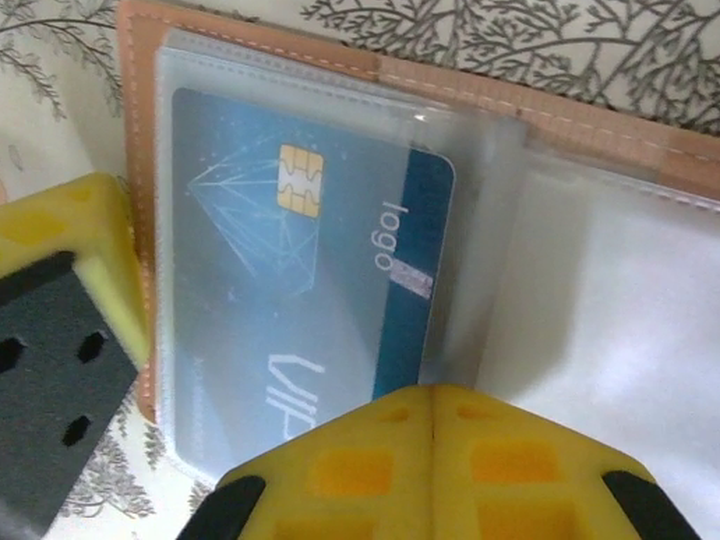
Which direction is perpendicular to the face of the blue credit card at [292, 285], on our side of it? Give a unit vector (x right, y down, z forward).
x=-0.51, y=0.34, z=-0.79
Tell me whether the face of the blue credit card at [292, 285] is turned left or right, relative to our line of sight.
Left
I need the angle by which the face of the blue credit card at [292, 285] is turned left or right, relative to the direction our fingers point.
25° left
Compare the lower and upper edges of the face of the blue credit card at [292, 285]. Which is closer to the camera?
The upper edge
